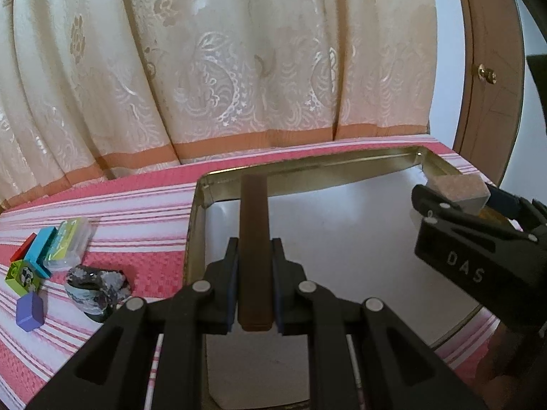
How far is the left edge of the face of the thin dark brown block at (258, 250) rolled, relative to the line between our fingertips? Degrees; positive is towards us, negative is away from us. 1
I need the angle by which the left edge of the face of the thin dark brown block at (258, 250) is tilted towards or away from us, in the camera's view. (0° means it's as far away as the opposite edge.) towards by 3°
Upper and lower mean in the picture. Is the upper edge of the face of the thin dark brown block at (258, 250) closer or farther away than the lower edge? farther away
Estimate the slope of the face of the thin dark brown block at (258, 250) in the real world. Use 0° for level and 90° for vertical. 13°
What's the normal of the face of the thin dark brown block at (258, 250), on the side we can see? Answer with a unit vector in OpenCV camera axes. x=0.09, y=-0.63, z=-0.77
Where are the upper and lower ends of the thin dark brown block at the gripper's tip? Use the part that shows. (253, 174) and (255, 331)
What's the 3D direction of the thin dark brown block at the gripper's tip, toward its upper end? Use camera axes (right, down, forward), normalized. x=-0.07, y=-0.78, z=0.62
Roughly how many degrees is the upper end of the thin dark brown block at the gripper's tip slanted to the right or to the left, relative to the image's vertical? left by 1°
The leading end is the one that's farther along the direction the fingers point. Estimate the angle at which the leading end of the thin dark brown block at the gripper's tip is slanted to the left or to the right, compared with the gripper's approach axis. 0°
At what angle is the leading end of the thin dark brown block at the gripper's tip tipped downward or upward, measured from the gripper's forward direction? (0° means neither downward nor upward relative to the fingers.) up by 32°
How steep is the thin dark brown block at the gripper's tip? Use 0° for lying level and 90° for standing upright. 9°
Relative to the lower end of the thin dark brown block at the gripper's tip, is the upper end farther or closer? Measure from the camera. farther
